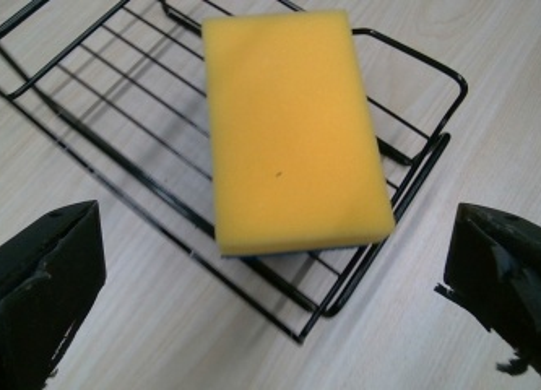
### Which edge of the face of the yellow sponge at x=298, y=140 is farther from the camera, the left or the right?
The right edge.

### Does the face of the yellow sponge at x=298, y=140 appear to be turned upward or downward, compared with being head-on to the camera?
Upward.

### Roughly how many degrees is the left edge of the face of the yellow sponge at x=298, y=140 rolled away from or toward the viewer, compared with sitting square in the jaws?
0°.

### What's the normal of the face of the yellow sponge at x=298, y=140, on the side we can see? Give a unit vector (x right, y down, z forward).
(0.08, -0.33, -0.94)

